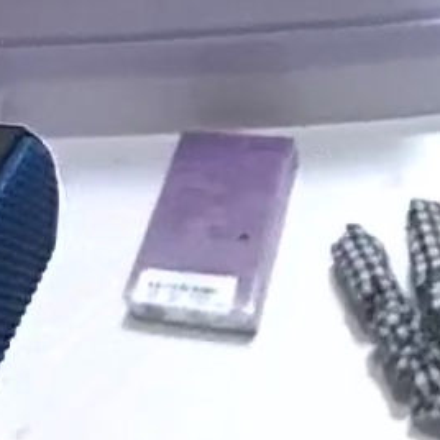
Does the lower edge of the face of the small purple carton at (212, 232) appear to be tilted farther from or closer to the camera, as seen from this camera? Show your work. Normal (right, down, forward): x=-0.16, y=-0.61, z=-0.78
Result: closer
